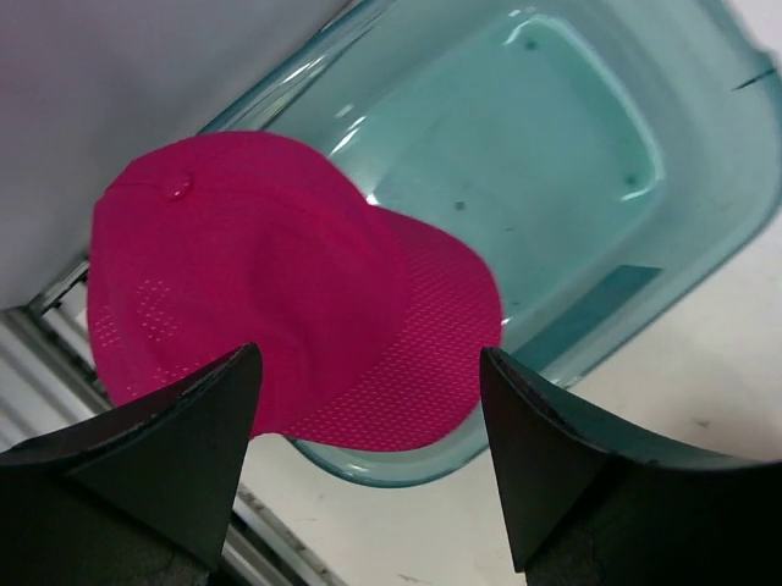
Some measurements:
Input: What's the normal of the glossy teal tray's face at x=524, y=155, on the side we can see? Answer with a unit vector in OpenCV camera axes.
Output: x=0.02, y=0.02, z=-1.00
